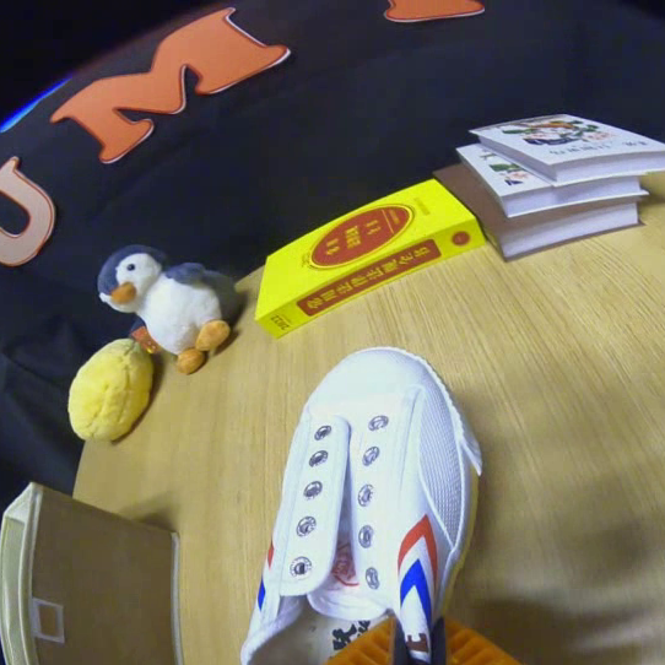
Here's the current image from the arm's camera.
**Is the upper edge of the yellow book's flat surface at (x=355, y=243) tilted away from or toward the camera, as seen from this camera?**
away from the camera

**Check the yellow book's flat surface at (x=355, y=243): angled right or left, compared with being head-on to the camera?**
left

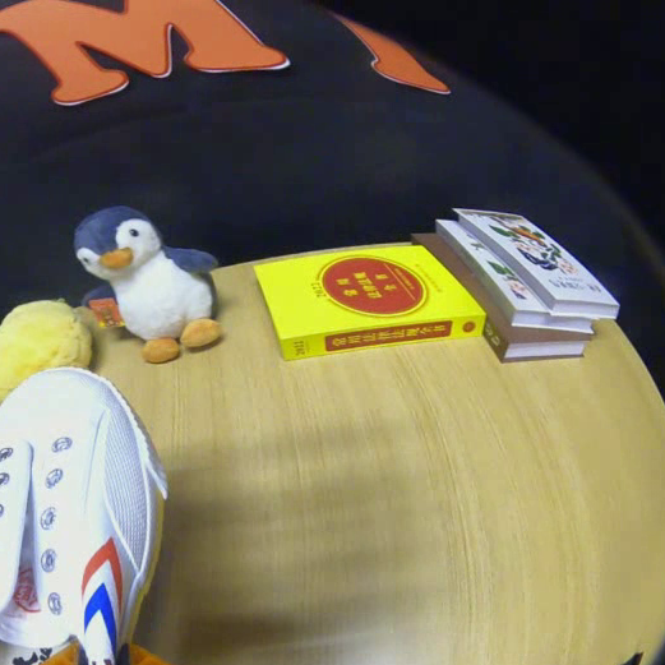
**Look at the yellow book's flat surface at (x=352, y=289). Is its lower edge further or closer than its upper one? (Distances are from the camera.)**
closer

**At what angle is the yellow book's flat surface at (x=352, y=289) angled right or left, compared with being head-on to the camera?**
left by 2°

